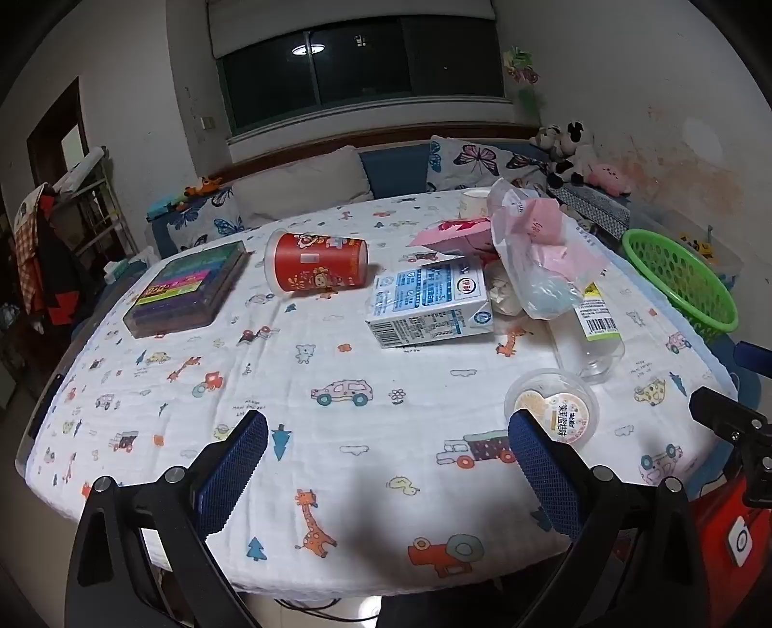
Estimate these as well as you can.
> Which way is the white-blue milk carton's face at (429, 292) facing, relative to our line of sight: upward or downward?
up
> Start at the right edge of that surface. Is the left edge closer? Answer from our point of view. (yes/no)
no
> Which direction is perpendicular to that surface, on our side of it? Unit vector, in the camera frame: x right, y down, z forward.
(-0.37, -0.67, -0.64)
